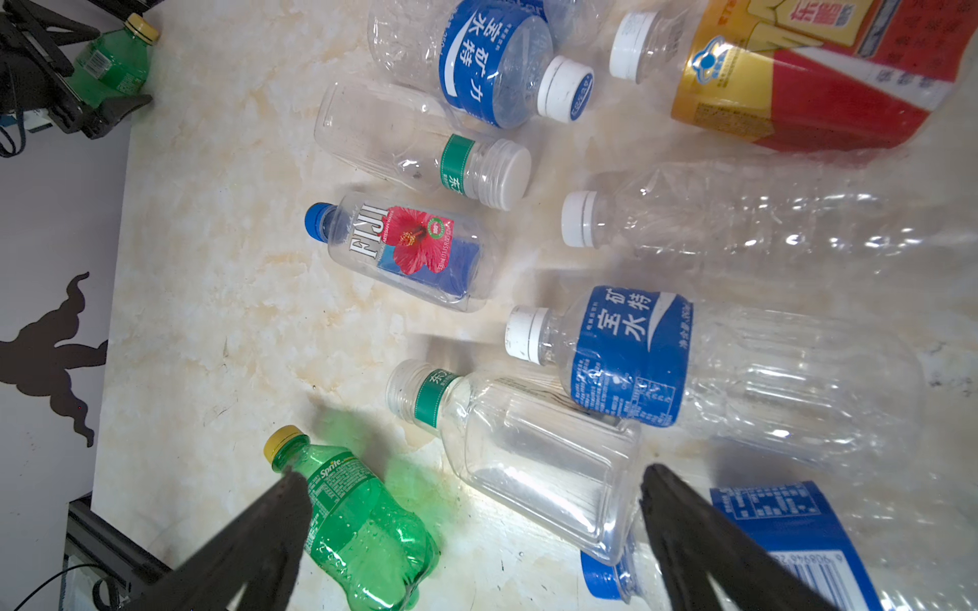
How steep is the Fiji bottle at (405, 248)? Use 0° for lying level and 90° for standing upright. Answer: 6°
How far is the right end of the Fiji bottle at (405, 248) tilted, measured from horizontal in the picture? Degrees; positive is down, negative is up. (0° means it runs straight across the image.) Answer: 19
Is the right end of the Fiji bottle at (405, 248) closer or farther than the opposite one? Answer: Closer
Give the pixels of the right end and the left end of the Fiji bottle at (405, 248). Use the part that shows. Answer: (494, 278) and (306, 214)
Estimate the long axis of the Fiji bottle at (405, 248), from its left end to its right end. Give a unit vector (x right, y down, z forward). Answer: (0.91, 0.31, -0.27)
